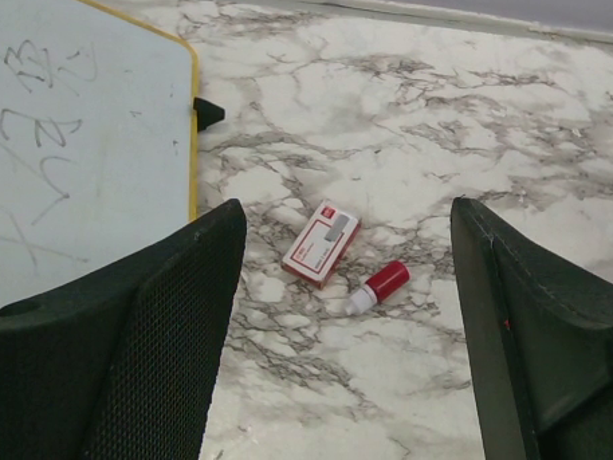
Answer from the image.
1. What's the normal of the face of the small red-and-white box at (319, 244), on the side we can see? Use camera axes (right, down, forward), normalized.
(0.02, -0.47, -0.88)
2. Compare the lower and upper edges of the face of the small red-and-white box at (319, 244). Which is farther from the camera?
Upper
